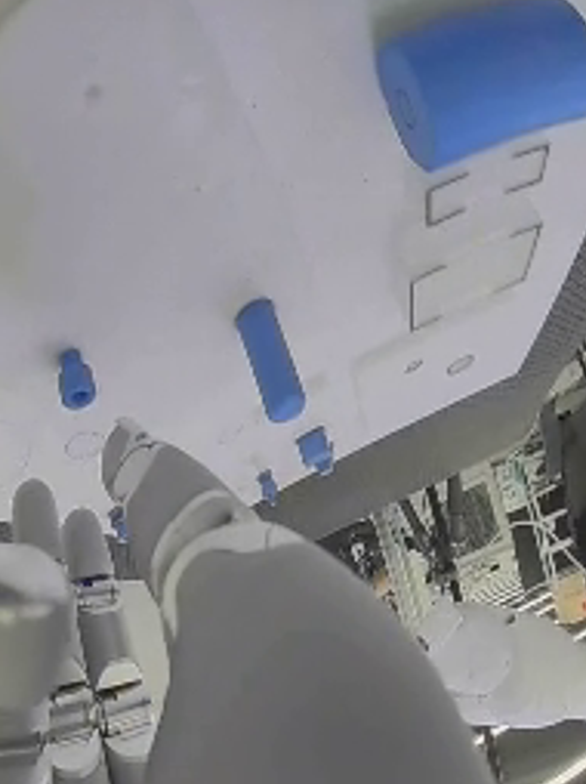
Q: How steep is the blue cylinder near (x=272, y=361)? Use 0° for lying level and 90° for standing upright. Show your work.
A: Ends: upper (x=248, y=304); lower (x=294, y=418)
Axis, lower to upper (right, down, forward): x=-0.39, y=-0.82, z=0.42
Up: x=0.35, y=0.84, z=-0.42
Result: 87 degrees
